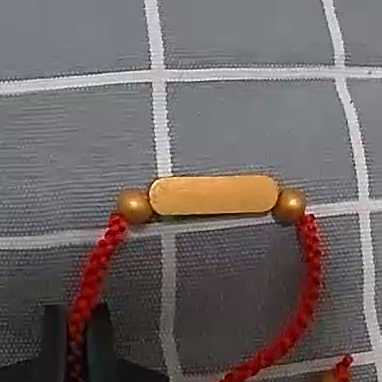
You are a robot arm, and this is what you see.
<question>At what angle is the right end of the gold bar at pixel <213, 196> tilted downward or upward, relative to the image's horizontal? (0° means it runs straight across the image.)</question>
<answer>0°</answer>
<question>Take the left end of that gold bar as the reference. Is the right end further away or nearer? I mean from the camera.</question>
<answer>further away</answer>
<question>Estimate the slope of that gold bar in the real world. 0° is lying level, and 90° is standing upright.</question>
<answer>4°</answer>
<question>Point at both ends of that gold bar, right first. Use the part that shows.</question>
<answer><278, 195> and <148, 196></answer>
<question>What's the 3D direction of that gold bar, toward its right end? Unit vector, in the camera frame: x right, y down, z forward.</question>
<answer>x=0.98, y=-0.01, z=0.21</answer>
